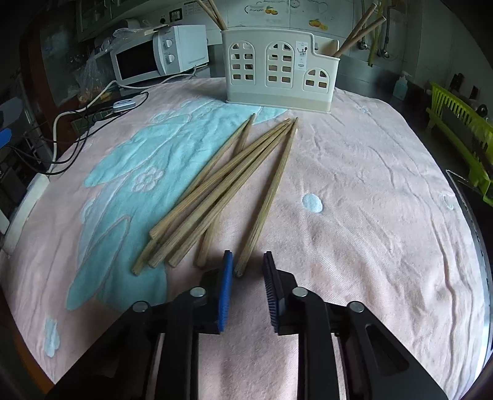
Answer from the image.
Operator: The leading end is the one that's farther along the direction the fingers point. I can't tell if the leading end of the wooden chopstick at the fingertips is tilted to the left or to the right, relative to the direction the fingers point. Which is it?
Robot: Right.
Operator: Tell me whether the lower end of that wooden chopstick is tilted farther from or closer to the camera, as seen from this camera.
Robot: Closer.
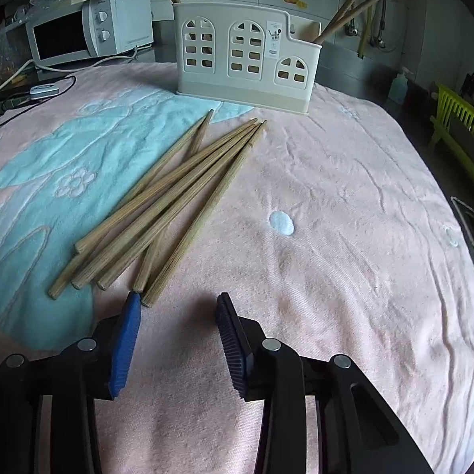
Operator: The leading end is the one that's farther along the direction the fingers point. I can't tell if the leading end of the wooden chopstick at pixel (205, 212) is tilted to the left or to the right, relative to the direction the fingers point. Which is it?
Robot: Right.
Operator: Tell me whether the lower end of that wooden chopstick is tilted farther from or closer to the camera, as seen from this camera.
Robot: Closer.
